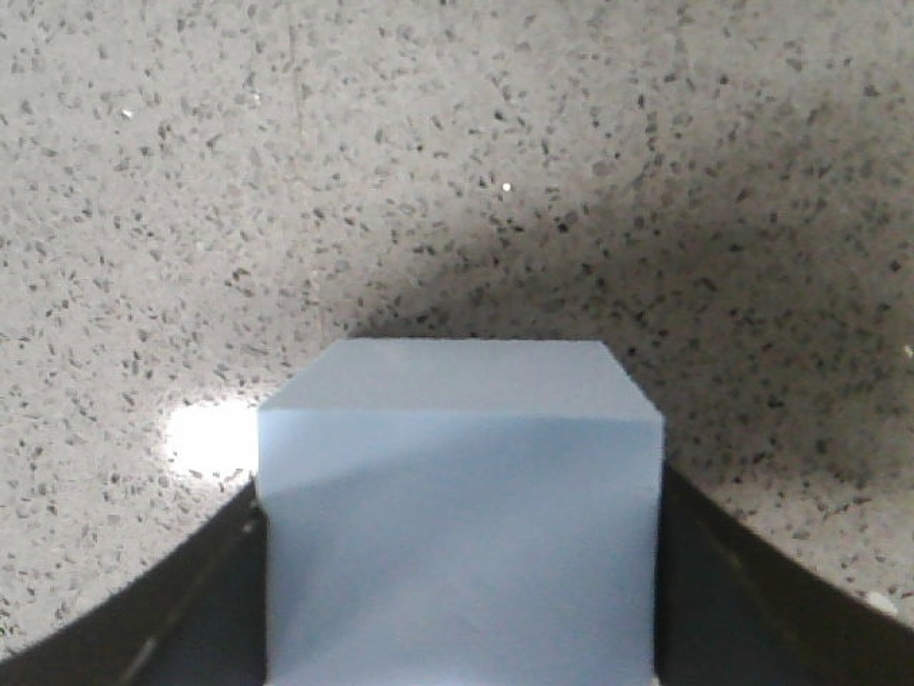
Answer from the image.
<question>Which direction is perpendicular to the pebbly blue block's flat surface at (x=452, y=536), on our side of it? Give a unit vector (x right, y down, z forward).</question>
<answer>[-0.04, 0.08, -1.00]</answer>
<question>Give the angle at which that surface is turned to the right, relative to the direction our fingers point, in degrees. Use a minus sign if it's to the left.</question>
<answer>-2</answer>
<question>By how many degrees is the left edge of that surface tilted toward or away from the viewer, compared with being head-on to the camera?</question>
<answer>3° away</answer>
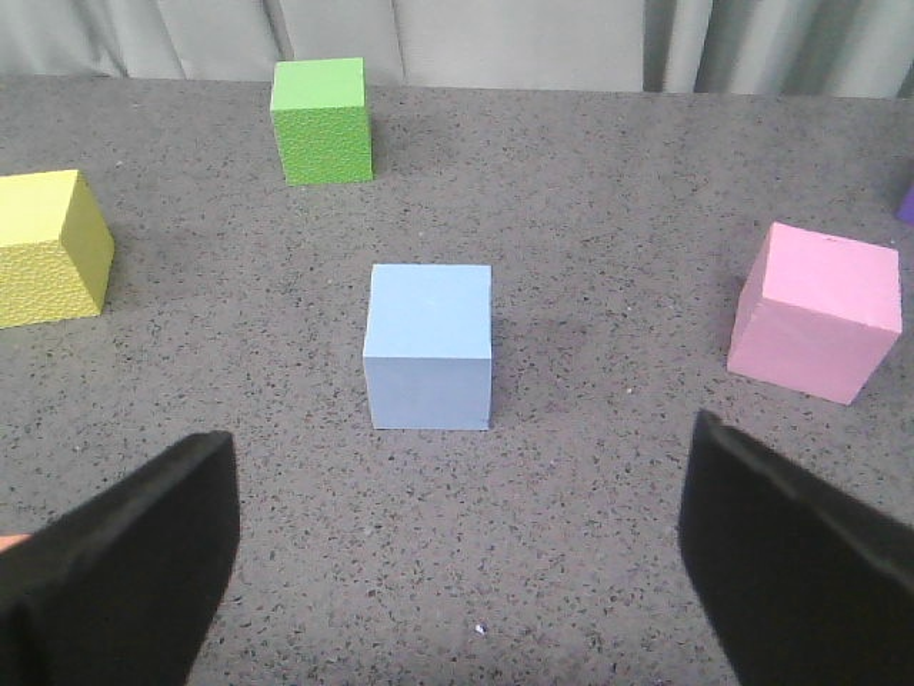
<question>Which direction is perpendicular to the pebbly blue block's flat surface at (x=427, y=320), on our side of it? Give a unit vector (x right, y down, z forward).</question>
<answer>[-0.01, -0.63, -0.77]</answer>
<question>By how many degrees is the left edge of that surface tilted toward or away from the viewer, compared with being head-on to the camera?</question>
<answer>3° away</answer>
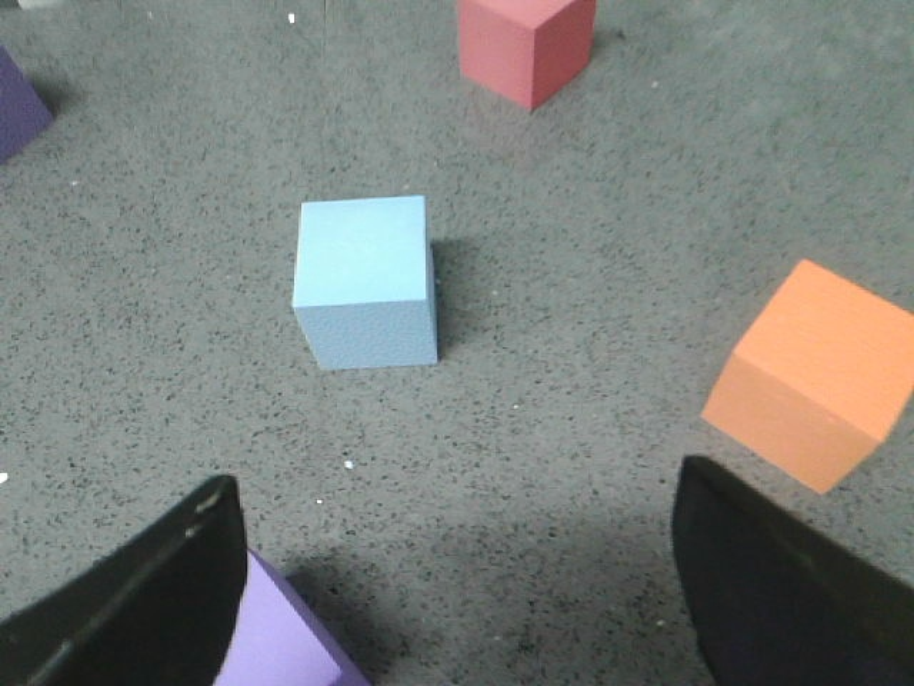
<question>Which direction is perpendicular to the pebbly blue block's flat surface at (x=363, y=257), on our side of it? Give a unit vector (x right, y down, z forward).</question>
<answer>[-0.05, -0.52, -0.85]</answer>
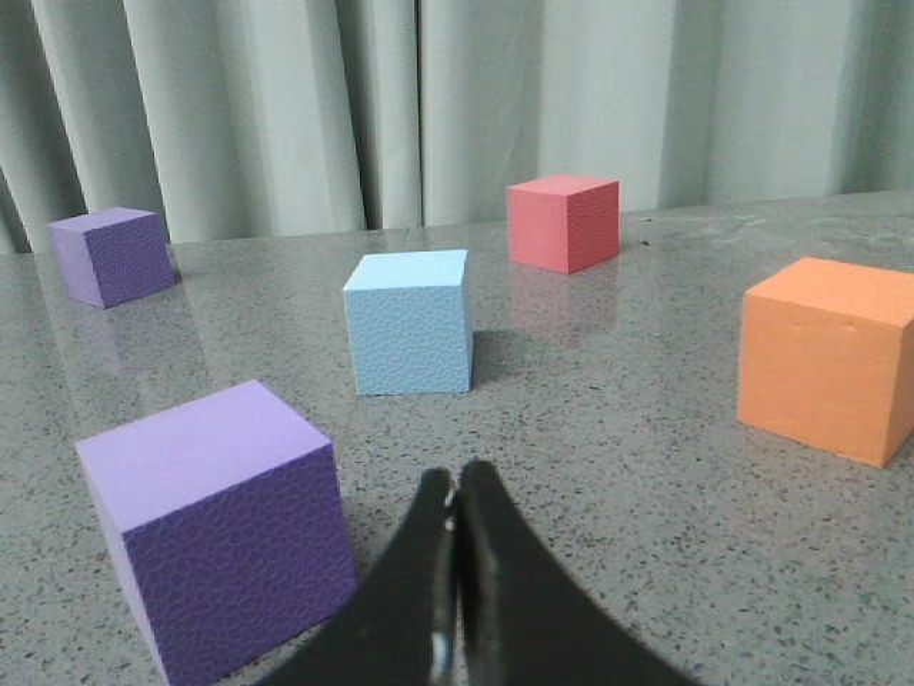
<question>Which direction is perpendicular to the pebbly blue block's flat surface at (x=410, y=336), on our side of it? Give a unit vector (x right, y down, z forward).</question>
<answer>[-0.06, 0.42, -0.91]</answer>
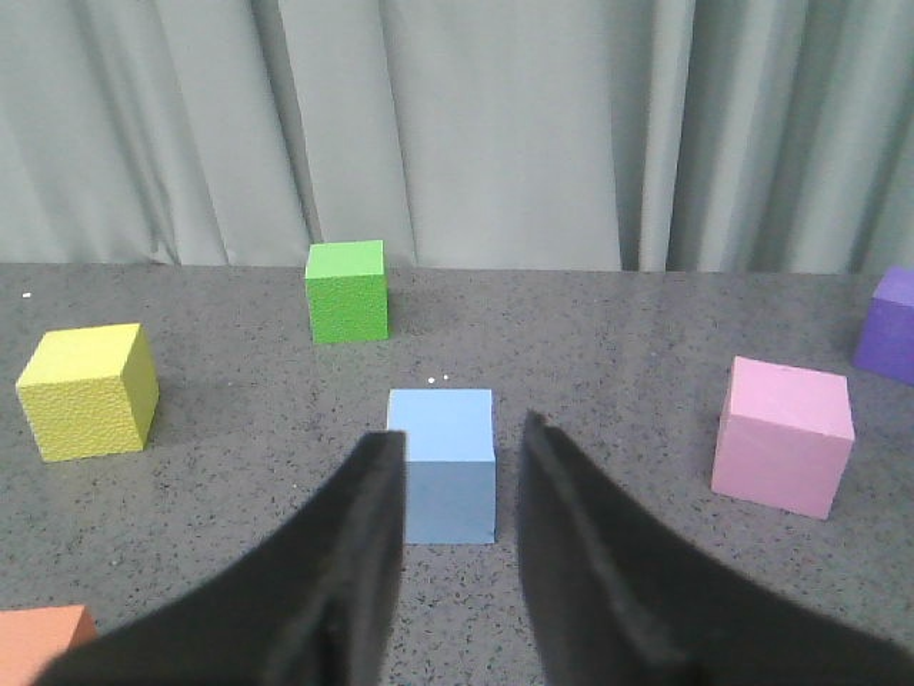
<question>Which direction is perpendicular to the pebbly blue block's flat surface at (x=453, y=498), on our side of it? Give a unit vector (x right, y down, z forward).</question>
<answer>[-0.01, 0.56, -0.83]</answer>
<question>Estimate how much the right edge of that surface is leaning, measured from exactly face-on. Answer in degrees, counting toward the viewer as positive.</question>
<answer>2</answer>
